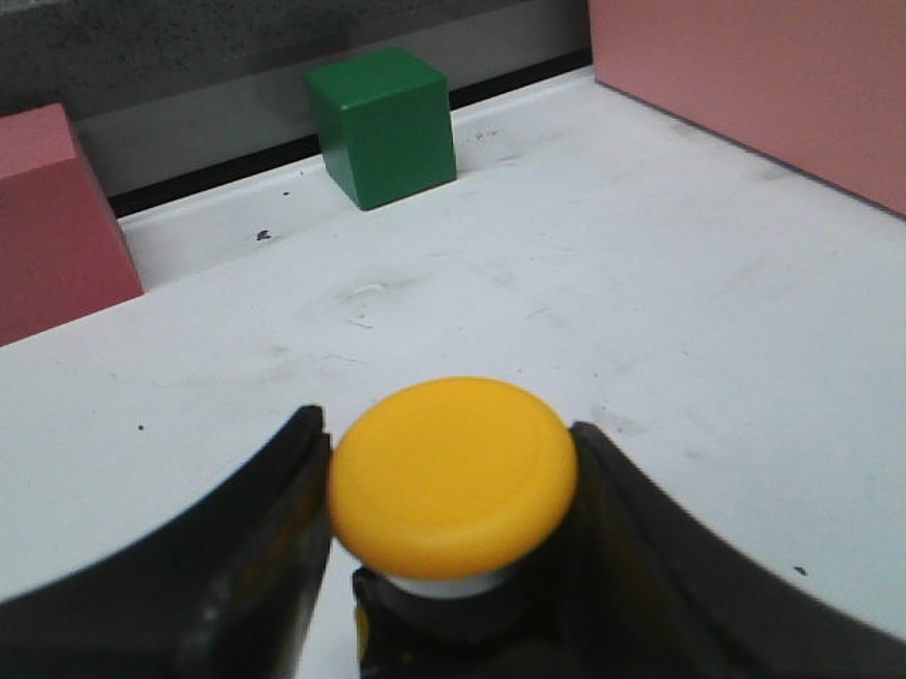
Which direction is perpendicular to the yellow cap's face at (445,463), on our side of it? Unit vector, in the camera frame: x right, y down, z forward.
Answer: x=-0.06, y=-0.79, z=-0.60
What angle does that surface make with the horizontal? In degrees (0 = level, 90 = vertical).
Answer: 5°
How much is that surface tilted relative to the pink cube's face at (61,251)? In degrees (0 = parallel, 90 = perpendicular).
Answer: 87°
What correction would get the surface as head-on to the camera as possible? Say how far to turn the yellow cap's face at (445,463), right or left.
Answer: turn it right by 5°
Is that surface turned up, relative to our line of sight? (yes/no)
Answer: yes
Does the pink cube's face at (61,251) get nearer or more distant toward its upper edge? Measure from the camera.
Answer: nearer
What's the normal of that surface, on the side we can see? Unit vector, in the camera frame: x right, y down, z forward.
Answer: x=0.49, y=0.55, z=-0.68
